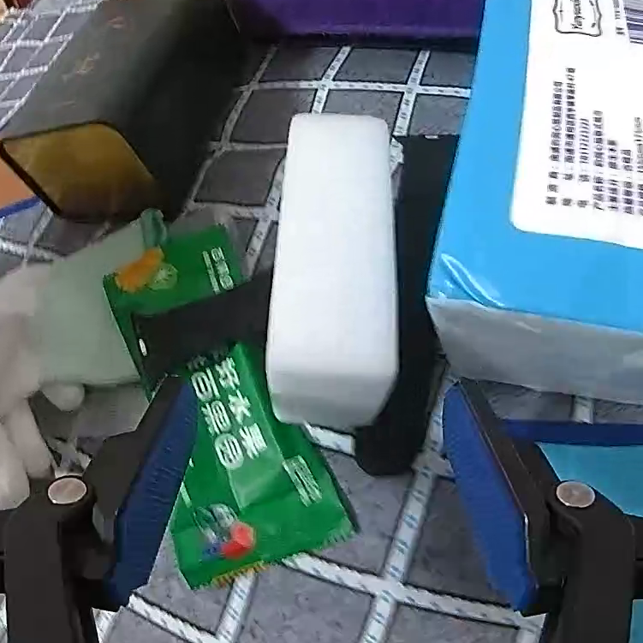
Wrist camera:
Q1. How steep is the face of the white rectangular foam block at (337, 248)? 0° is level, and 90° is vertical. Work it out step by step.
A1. Normal (right, down, forward): (-0.04, -0.36, -0.93)
Up: (-0.26, -0.40, -0.88)
Result: 13 degrees

